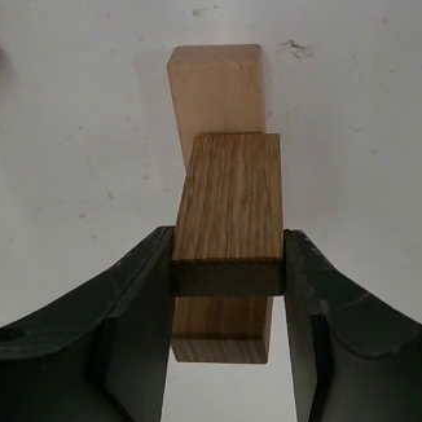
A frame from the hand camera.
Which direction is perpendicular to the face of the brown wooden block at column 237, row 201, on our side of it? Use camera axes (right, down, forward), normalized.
[-0.07, -0.74, -0.67]
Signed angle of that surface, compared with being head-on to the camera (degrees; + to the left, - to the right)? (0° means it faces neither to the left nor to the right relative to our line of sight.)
3
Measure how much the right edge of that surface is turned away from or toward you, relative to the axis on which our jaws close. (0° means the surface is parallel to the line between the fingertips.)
toward by 1°
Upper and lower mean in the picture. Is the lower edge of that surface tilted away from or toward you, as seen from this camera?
toward
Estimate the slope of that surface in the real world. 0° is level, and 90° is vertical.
89°
